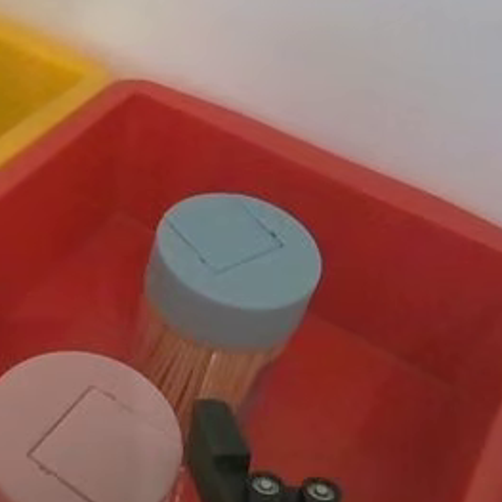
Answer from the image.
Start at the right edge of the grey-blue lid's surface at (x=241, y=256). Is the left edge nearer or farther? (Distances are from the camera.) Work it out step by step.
Normal (right, down, forward): (0.25, -0.67, -0.69)
Result: Nearer.
